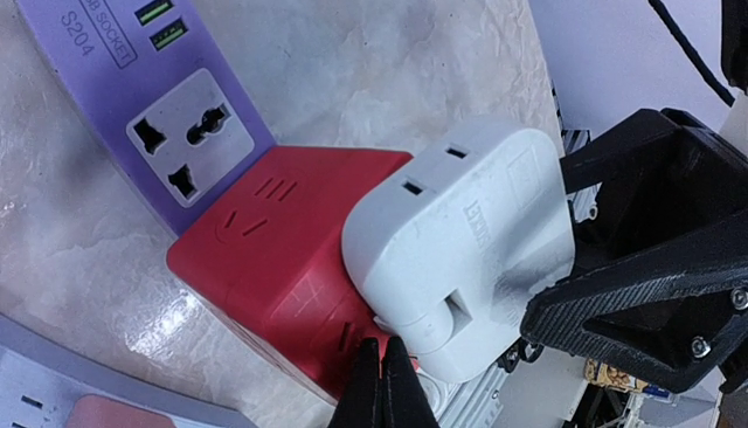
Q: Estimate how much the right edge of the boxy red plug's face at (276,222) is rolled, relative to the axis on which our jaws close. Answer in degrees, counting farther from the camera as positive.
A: -22
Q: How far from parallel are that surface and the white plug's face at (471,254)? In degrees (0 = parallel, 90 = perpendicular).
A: 86°
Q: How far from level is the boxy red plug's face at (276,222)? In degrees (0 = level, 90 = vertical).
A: 88°
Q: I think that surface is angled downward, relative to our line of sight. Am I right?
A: no
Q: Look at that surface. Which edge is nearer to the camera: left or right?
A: right
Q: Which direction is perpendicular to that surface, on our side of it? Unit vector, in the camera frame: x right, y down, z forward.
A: [-0.39, -0.70, -0.60]
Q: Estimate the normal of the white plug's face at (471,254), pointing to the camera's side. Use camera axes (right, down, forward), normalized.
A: [0.44, 0.37, -0.82]
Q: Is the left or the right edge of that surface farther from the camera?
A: right
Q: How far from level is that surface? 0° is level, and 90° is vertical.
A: 21°
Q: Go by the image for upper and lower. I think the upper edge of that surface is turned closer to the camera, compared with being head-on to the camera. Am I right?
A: yes
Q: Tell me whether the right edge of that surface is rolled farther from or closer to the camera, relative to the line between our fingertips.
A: farther
